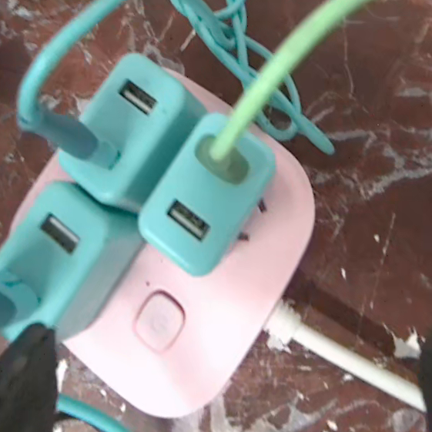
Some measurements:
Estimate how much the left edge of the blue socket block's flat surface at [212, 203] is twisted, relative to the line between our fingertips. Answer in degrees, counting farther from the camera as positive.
5
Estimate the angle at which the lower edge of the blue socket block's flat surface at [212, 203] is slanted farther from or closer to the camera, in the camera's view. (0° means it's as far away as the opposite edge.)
closer by 1°
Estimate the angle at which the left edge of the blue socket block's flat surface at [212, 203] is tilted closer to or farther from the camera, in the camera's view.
farther by 6°
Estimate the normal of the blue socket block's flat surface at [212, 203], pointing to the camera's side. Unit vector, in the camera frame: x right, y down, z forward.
(-0.11, 0.01, -0.99)
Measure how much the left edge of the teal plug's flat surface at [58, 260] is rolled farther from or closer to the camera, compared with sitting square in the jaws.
farther by 3°
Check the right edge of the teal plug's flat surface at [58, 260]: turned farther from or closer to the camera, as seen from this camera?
closer
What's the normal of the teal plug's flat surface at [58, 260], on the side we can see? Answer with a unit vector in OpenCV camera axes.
(-0.07, -0.04, -1.00)
